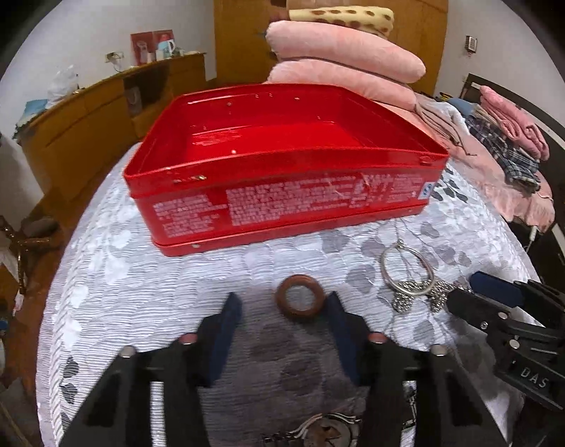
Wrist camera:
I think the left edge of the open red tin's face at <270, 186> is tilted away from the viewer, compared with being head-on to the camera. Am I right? no
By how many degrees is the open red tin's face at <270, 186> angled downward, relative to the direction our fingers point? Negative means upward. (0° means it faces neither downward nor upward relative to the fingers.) 35
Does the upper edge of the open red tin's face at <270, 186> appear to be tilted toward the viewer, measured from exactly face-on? yes
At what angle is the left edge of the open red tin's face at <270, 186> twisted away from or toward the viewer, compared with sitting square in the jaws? 14 degrees toward
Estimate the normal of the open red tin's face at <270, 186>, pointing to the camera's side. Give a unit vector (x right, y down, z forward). (0.25, 0.69, -0.68)
